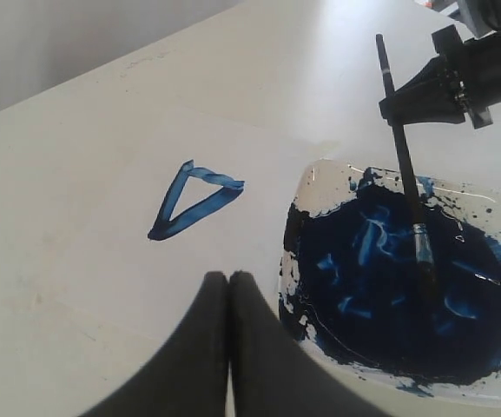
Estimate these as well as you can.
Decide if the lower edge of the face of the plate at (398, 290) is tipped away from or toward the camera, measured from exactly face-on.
Toward

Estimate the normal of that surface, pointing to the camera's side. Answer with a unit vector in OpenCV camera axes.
[0.05, -0.60, -0.80]

